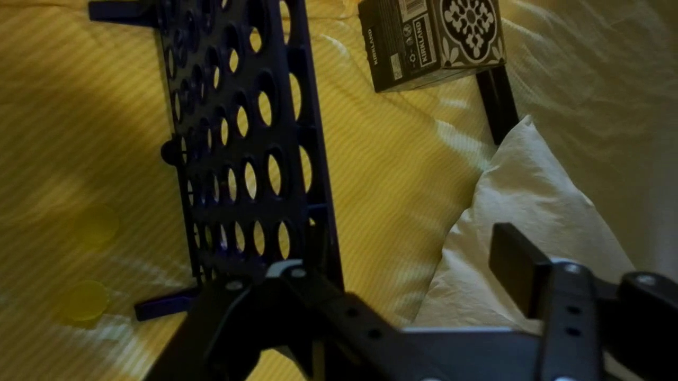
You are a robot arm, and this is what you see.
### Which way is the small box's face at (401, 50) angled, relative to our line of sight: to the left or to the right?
Left

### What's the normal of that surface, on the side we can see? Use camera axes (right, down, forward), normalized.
(-0.74, 0.26, -0.61)

